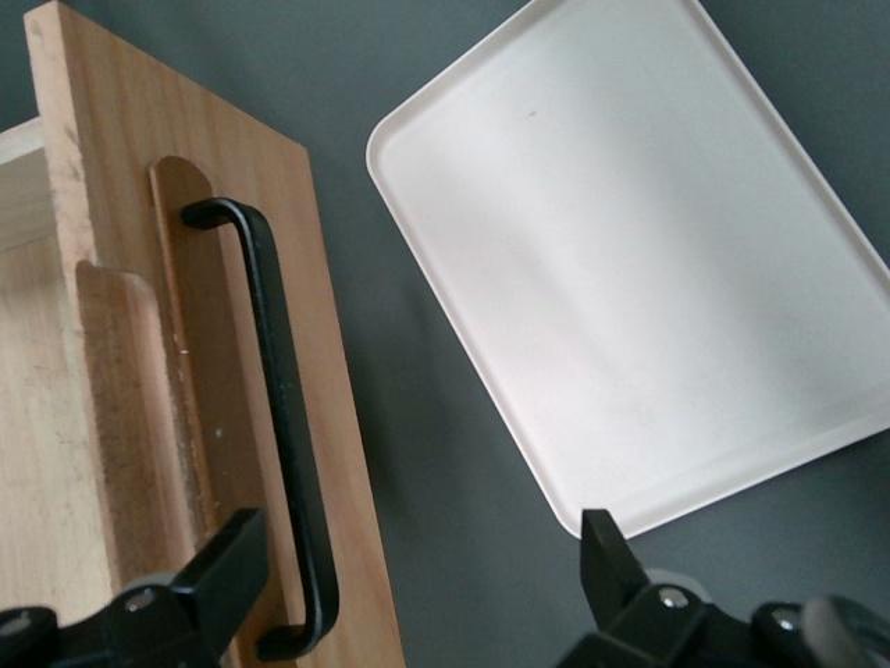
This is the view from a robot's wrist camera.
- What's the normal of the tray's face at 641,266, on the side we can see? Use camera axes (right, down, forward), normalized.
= x=-0.35, y=0.01, z=-0.94
